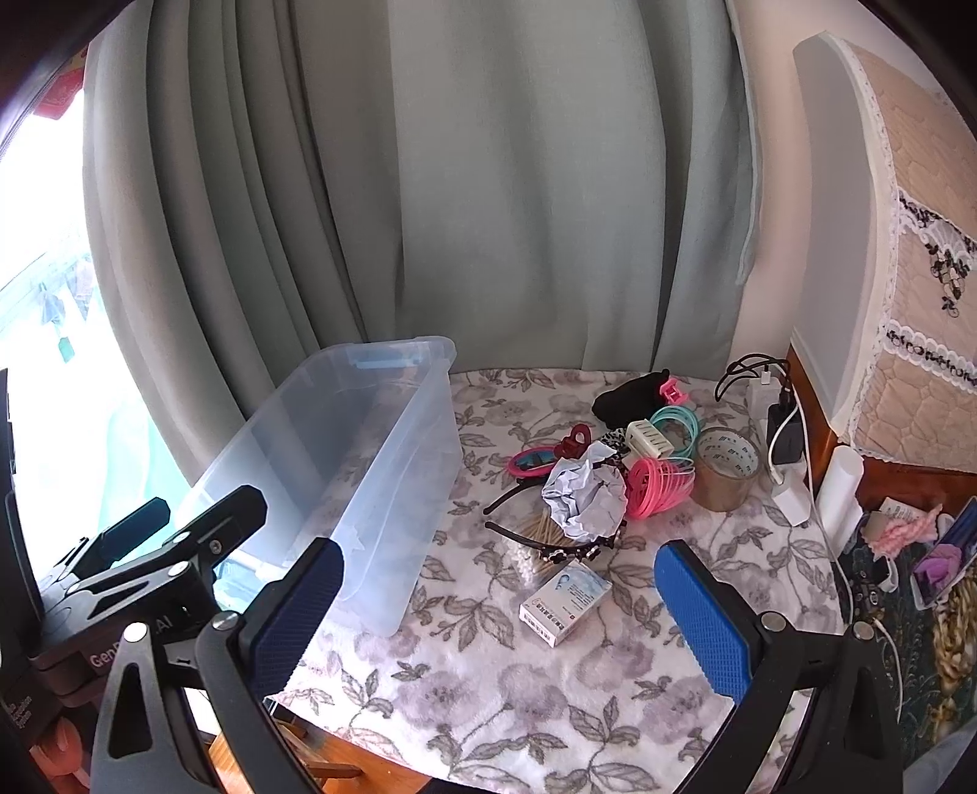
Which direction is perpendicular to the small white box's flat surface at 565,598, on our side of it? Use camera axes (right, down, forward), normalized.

(-0.15, -0.81, -0.57)

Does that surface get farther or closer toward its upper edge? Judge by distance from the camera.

farther

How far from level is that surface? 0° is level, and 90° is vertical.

1°

